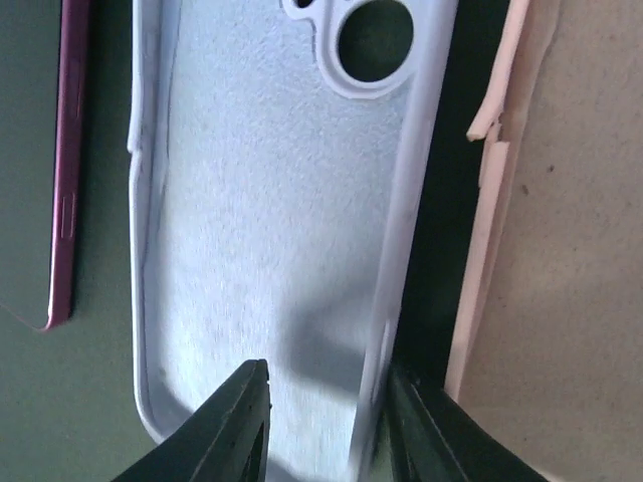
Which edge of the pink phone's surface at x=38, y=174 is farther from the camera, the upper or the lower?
Lower
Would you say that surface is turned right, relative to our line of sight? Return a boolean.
False
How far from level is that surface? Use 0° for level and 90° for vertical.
1°
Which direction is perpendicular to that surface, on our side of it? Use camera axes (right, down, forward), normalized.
[-0.42, 0.21, -0.88]
